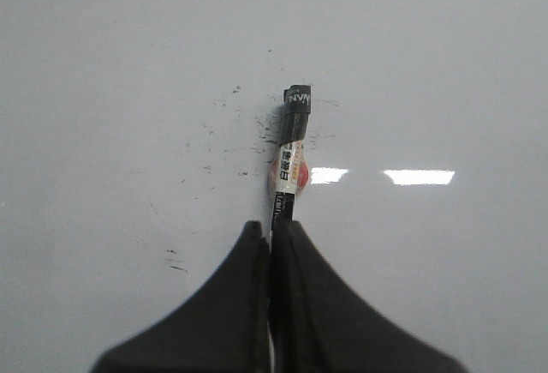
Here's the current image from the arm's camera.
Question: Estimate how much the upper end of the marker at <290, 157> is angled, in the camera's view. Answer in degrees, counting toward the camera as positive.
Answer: 6

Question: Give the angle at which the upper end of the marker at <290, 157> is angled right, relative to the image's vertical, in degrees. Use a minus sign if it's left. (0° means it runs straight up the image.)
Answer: 8

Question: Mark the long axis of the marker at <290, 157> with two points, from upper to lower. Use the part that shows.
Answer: <300, 84> and <280, 230>

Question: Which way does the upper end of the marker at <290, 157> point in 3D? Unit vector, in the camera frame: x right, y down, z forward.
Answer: [0.13, -0.98, -0.18]

